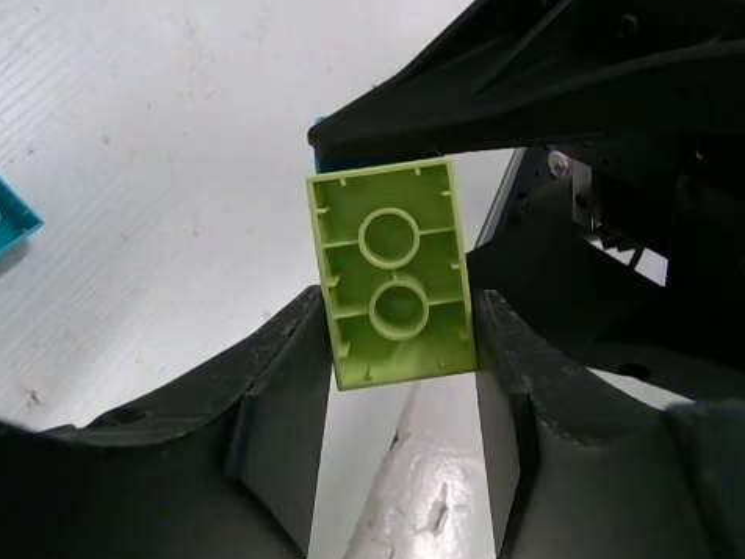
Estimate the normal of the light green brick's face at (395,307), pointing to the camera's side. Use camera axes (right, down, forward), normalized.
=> [-0.09, 0.16, -0.98]
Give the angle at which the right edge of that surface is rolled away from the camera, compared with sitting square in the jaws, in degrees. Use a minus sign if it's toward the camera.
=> 0
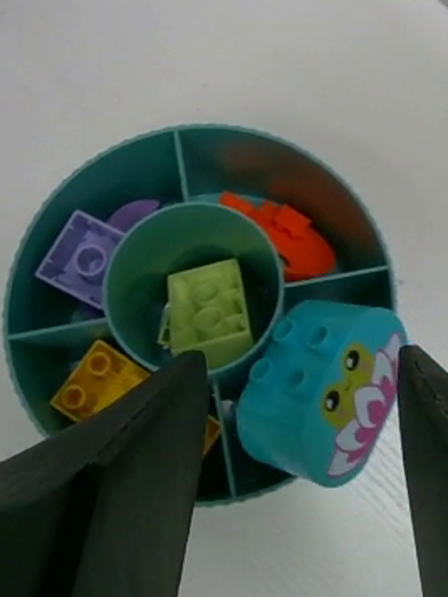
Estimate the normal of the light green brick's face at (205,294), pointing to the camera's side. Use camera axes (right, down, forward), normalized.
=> [-0.33, -0.40, -0.85]
